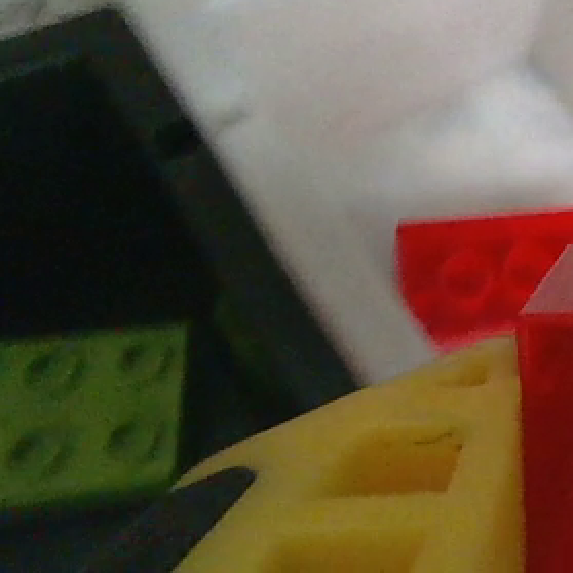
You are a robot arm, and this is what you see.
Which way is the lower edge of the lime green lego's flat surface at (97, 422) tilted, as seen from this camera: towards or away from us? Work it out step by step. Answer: Normal (right, down, forward): (-0.04, -0.30, -0.95)
Result: Towards
